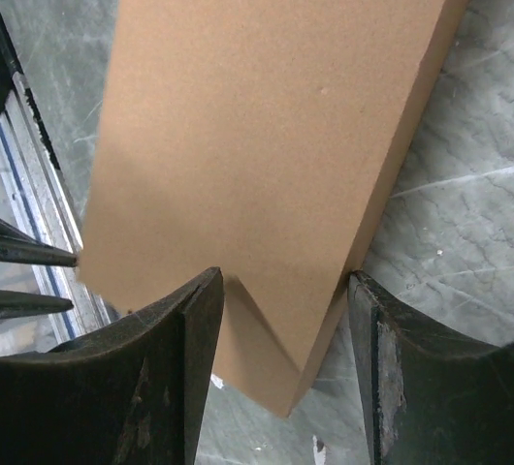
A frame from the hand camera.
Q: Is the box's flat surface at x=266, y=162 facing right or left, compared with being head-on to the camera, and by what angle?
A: 33° left
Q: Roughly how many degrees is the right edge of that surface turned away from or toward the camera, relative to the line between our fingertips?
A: 28° toward
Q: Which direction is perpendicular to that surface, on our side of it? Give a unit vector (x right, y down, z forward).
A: x=-0.57, y=0.11, z=-0.81
